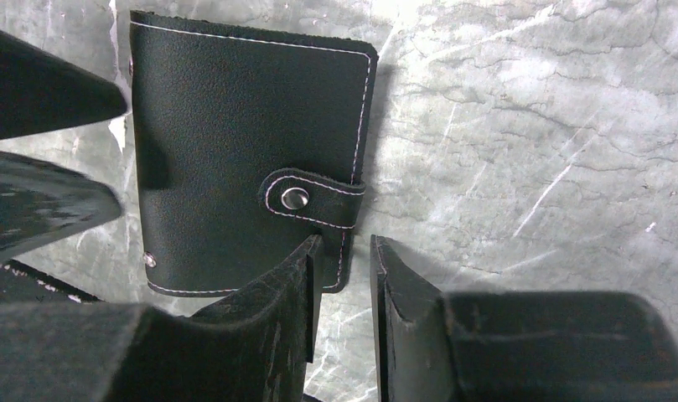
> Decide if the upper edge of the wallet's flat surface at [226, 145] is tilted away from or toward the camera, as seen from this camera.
toward
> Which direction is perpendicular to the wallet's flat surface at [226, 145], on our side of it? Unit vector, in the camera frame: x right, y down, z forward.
[0.09, 0.45, -0.89]
